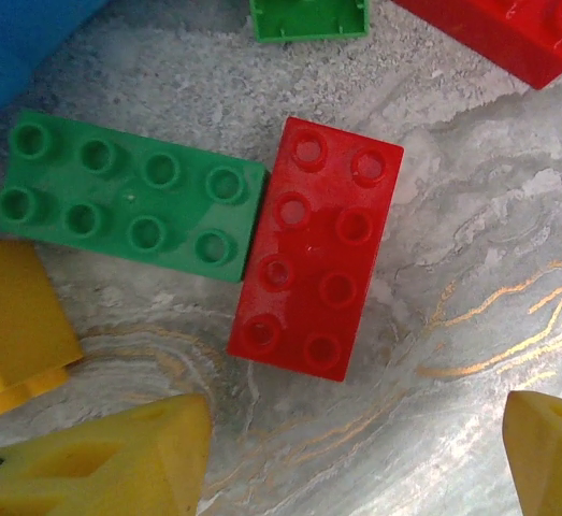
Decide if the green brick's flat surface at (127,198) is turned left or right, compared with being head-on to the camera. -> Left.
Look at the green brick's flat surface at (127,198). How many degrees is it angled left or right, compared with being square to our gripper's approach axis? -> 4° right.
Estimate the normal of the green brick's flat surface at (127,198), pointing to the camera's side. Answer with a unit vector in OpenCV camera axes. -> (-0.11, 0.03, -0.99)
